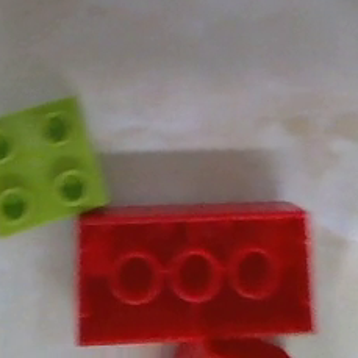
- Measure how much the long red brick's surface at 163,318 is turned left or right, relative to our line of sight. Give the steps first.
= Normal (right, down, forward): x=0.14, y=0.09, z=-0.99
Result: right by 7°
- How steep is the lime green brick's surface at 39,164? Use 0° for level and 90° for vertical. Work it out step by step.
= Normal (right, down, forward): x=0.13, y=0.08, z=-0.99
Up: x=0.13, y=0.12, z=-0.98
Result: 2°
